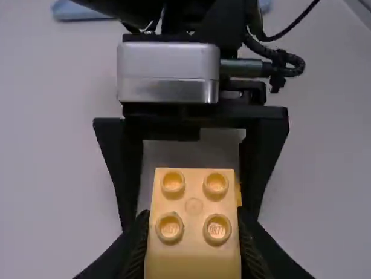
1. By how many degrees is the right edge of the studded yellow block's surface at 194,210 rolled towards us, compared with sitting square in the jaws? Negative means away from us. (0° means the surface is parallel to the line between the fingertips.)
0
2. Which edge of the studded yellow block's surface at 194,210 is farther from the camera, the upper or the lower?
The upper edge.
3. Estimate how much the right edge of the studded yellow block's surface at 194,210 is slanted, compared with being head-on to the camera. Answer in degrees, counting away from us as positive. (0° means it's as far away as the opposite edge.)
0
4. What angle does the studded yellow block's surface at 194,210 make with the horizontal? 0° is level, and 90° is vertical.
7 degrees.
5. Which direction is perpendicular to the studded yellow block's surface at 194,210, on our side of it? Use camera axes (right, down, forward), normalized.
(-0.04, -0.51, -0.86)
